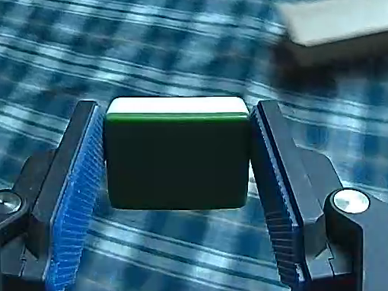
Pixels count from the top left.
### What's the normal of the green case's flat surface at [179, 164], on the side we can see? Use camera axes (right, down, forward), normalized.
(0.02, 0.54, -0.84)

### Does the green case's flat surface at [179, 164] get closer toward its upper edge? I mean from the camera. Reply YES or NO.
YES

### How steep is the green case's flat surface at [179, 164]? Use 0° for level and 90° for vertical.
62 degrees.

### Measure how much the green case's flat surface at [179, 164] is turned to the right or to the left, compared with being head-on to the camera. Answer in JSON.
{"direction": "none", "degrees": 0}

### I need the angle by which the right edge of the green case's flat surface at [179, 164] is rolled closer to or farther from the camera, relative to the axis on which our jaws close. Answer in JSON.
{"direction": "none", "degrees": 0}

